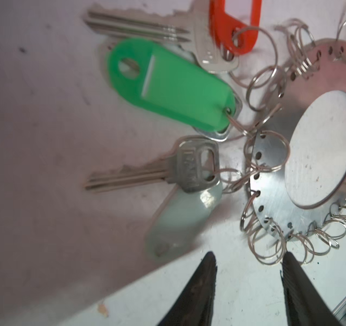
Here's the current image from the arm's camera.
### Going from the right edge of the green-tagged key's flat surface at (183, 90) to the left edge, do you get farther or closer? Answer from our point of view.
Closer.

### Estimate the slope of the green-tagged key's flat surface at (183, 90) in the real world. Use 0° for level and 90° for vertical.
1°.

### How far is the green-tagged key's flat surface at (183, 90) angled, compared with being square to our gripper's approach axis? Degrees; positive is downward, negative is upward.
-8

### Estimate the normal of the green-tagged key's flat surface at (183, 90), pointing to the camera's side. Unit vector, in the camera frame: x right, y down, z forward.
[0.18, 0.29, -0.94]

